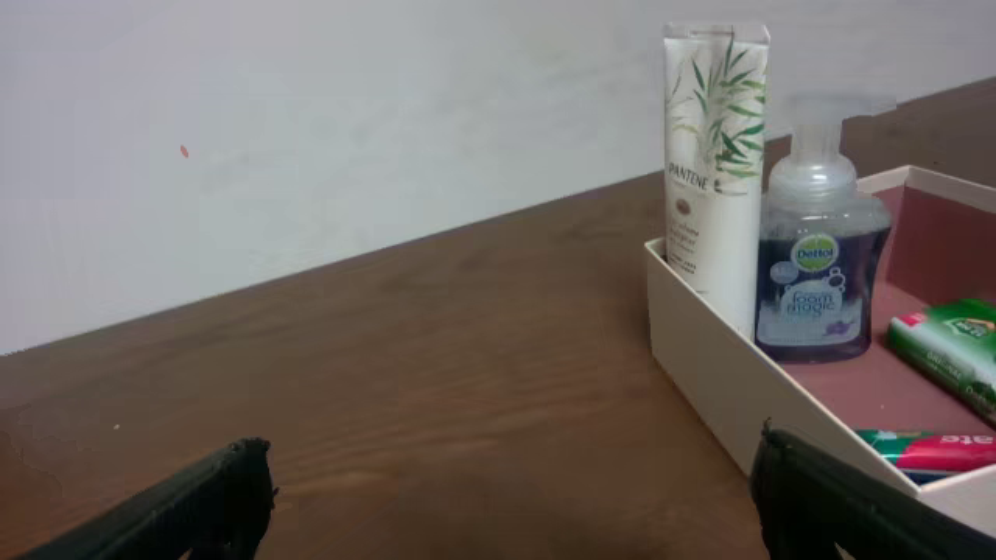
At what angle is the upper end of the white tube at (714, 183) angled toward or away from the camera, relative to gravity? 7° away
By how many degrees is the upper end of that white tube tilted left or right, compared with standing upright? 1° left
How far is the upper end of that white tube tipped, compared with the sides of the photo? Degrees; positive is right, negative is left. -1
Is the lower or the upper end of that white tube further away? Lower
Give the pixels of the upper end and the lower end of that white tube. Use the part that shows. (712, 15) and (715, 337)
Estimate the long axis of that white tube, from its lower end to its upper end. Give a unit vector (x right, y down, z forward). x=-0.18, y=-0.90, z=-0.40
